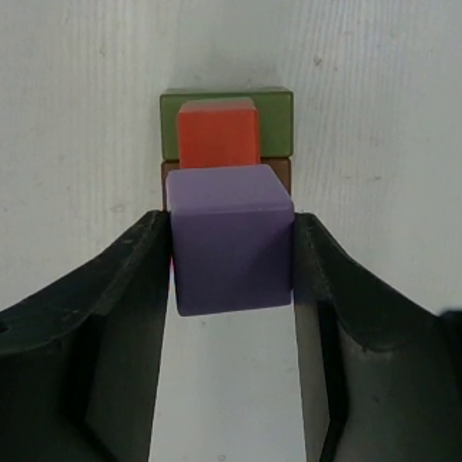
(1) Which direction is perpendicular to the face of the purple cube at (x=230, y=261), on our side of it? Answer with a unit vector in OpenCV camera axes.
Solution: [0.07, 0.42, -0.90]
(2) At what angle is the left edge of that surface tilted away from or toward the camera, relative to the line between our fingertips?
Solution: toward by 6°
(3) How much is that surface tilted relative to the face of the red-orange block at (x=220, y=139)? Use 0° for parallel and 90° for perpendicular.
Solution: 10°
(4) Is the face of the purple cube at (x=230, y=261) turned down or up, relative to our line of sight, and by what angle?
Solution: down by 28°
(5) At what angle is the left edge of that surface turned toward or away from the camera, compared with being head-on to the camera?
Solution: toward by 5°
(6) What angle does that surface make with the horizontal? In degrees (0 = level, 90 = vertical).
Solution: 7°
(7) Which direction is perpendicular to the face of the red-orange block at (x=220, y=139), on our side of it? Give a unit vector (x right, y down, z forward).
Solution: [-0.02, 0.29, -0.96]
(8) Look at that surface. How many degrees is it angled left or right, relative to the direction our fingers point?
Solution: right by 1°
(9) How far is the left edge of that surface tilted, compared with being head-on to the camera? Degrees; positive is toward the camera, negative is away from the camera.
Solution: -2
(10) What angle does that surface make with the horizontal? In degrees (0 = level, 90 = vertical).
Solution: 3°
